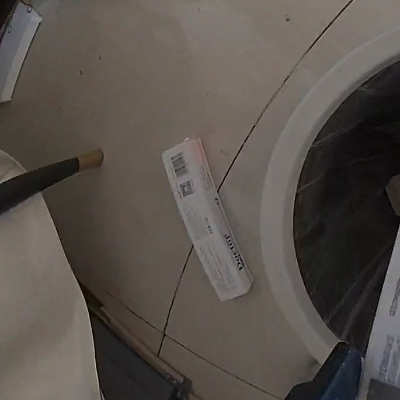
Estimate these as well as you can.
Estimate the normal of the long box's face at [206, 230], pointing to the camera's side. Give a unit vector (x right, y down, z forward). x=-0.37, y=0.22, z=-0.90
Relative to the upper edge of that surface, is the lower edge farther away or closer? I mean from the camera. farther away
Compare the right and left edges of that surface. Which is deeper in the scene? left
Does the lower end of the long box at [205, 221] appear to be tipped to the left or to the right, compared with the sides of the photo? right
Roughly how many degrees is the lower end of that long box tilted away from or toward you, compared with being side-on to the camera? away by 7°
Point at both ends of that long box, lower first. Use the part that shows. [238, 298] and [179, 142]
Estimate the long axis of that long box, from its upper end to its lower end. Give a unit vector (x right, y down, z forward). x=0.38, y=0.92, z=0.06
